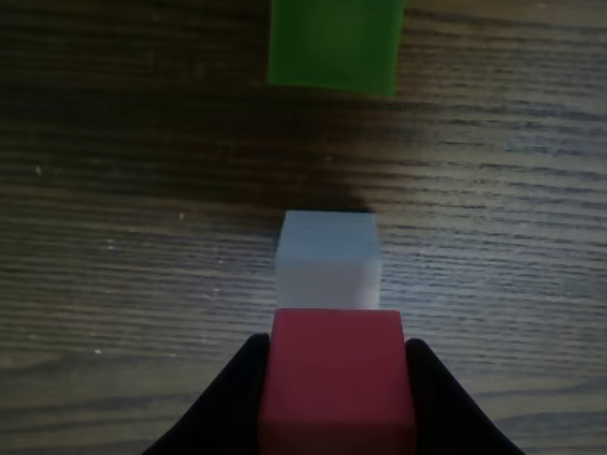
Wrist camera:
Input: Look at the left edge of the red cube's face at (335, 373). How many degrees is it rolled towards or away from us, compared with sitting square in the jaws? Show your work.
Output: Normal (right, down, forward): (0.00, -0.83, -0.55)
Line between the fingertips: (0.99, 0.02, -0.12)
Result: 3° towards us.
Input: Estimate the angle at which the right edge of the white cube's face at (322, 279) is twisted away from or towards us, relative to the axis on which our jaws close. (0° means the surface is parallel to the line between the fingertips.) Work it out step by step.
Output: Normal (right, down, forward): (-0.08, 0.28, -0.96)
Line between the fingertips: (0.99, 0.02, -0.12)
Result: 2° away from us.
